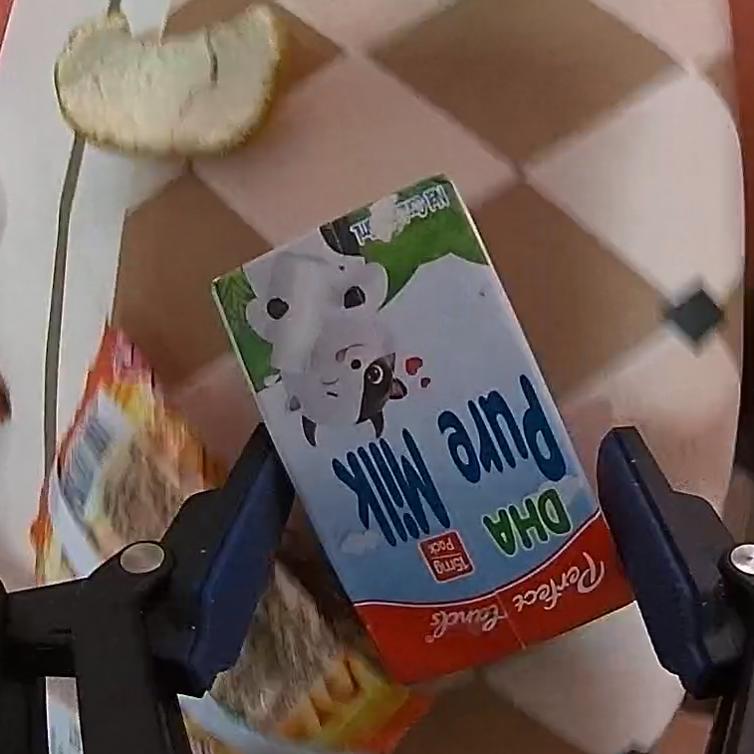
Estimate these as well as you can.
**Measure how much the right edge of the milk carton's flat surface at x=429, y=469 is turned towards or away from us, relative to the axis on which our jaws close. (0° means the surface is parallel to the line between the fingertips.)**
towards by 2°

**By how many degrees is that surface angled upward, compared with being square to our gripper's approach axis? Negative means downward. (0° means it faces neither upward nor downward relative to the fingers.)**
20

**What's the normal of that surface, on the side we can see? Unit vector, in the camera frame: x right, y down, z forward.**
(-0.14, 0.07, -0.99)

